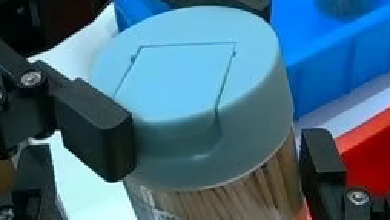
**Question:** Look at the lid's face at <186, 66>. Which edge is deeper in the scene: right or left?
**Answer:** Left.

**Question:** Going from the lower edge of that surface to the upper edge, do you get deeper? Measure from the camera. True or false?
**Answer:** True.

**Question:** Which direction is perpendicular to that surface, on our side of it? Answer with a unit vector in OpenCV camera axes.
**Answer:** (-0.17, -0.71, -0.68)

